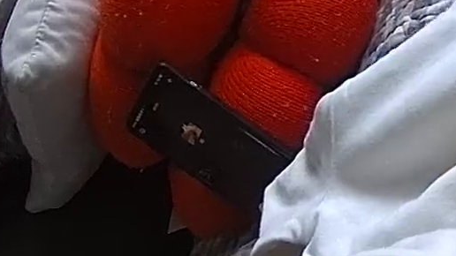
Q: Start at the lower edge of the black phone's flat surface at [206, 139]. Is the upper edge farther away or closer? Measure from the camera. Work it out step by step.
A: Normal (right, down, forward): [-0.34, 0.45, -0.83]
Result: closer
